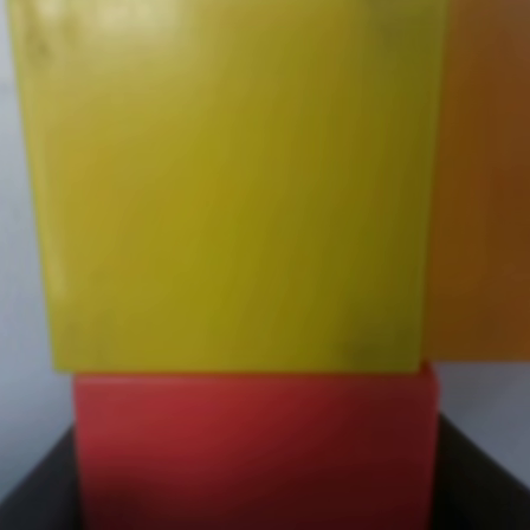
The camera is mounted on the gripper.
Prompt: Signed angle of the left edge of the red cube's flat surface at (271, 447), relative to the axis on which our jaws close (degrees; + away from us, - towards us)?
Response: 3

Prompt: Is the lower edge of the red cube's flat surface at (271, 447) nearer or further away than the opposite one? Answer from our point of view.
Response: Further away

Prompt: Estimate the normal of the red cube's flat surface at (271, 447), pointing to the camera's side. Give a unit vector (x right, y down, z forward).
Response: [0.01, 0.31, -0.95]

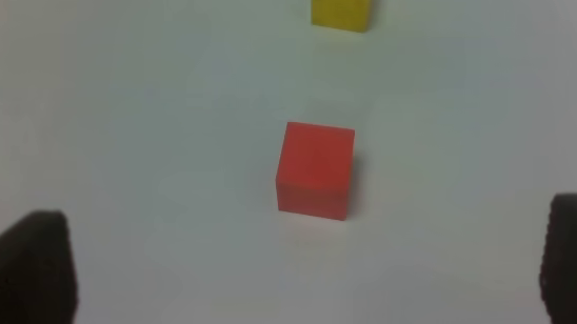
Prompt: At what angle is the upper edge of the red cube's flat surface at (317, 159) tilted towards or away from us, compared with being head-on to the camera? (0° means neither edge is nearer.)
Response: Away from us by 27 deg

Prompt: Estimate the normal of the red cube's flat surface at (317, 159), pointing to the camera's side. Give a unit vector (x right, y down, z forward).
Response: [-0.03, -0.45, -0.89]

